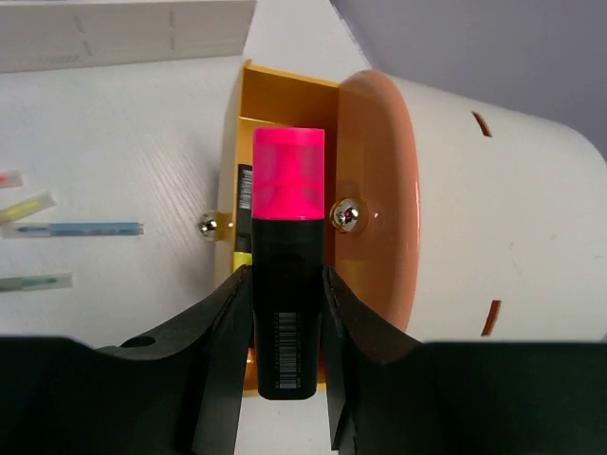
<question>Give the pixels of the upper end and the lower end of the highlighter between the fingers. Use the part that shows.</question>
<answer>(x=292, y=128) and (x=287, y=399)</answer>
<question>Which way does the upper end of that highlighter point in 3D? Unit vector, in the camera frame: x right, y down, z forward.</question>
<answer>[0.02, -0.99, -0.10]</answer>
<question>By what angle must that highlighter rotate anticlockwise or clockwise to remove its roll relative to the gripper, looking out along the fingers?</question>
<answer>Turn it 1 degree anticlockwise.</answer>
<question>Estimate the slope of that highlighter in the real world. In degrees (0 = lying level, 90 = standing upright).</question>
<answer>16 degrees.</answer>
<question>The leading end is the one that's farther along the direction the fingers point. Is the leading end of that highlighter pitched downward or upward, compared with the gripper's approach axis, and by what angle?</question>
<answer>46 degrees upward.</answer>
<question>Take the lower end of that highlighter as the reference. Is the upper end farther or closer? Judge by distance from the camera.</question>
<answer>Closer.</answer>
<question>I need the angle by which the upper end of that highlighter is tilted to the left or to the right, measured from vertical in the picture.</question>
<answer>1 degree to the right.</answer>
